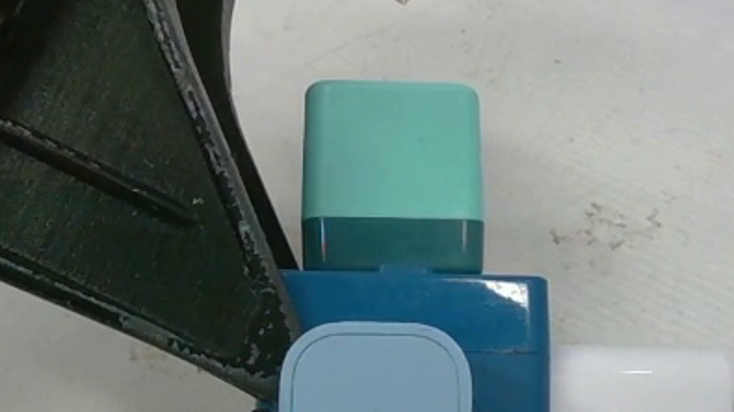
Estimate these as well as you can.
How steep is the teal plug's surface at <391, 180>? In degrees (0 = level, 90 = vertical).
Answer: 25 degrees
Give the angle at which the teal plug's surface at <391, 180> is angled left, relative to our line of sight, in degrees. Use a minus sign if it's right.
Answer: -5
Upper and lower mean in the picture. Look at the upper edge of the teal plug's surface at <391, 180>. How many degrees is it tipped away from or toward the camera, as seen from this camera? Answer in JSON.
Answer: {"direction": "away", "degrees": 17}
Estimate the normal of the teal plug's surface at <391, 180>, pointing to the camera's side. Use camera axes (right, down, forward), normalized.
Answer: (0.05, -0.26, -0.96)
